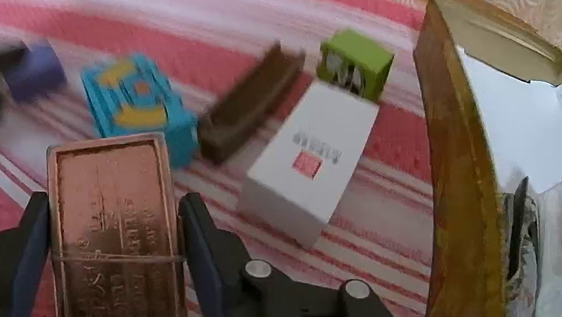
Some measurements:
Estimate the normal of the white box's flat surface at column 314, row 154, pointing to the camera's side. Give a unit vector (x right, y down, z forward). [0.17, -0.62, -0.77]
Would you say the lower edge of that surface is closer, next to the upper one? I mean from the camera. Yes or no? Yes
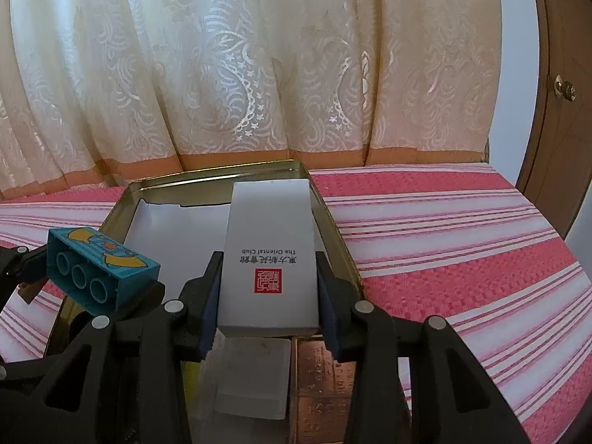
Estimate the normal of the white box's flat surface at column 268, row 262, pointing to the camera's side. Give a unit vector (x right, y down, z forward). [0.03, -0.54, -0.84]
